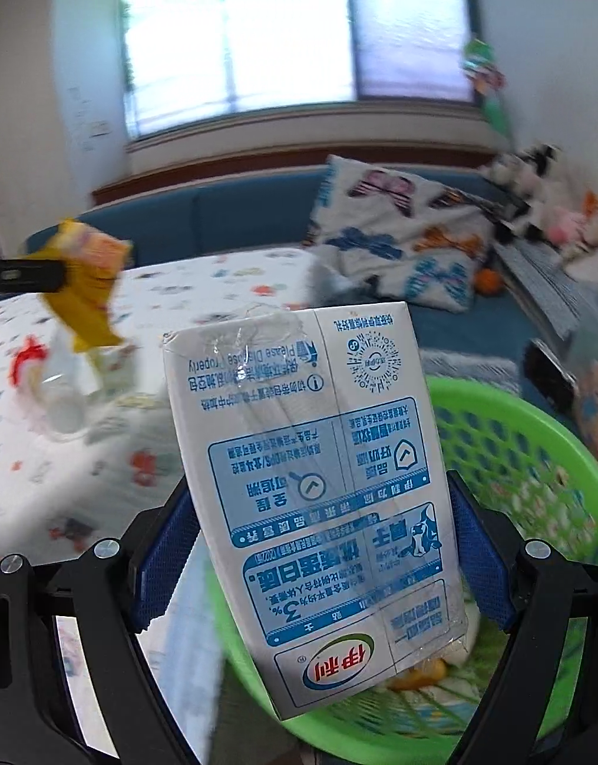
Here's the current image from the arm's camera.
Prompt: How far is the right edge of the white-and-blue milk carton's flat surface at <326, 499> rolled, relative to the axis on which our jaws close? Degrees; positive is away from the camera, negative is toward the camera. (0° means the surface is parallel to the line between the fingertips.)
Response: 21

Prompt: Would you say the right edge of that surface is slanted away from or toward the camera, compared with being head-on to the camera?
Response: Away from the camera

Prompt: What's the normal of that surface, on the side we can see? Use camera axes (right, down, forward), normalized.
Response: x=0.30, y=-0.16, z=-0.94

